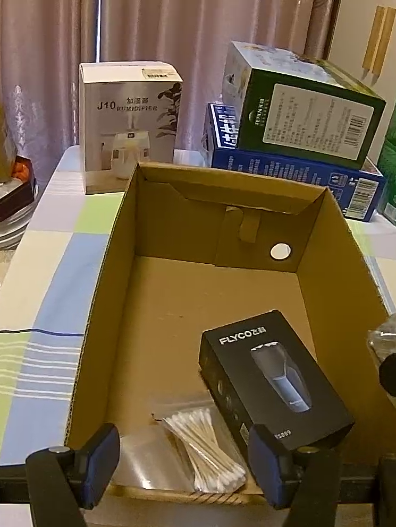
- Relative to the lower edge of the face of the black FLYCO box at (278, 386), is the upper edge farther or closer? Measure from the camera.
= farther
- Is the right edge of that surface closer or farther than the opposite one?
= farther
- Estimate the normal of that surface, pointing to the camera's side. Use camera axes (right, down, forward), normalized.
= [0.10, -0.72, -0.69]
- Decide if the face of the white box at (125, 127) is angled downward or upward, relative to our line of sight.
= down
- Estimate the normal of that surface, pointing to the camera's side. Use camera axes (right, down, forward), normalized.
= [0.26, 0.64, -0.72]
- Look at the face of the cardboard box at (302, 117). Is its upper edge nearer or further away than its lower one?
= nearer
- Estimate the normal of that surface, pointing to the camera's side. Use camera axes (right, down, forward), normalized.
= [0.03, 0.65, -0.76]
